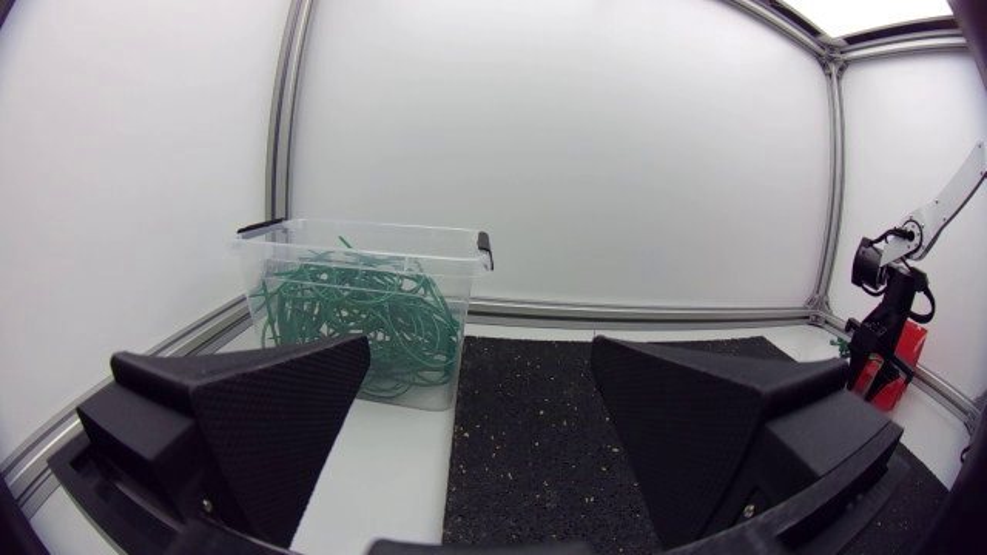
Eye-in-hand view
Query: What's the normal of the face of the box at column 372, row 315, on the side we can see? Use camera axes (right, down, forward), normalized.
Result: x=0.00, y=0.38, z=-0.92
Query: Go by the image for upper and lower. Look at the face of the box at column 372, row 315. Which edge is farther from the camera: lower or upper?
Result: Lower.
